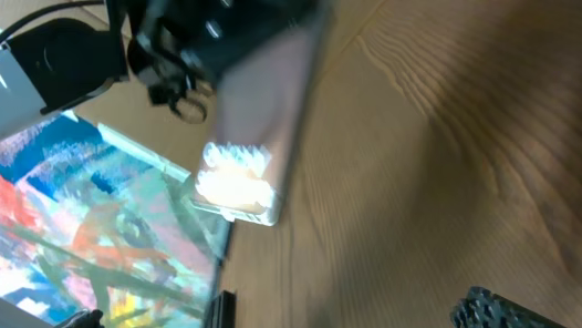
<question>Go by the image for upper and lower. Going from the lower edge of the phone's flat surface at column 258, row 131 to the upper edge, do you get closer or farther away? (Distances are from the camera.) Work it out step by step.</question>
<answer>Normal (right, down, forward): x=-0.62, y=-0.26, z=-0.74
Result: Farther away</answer>
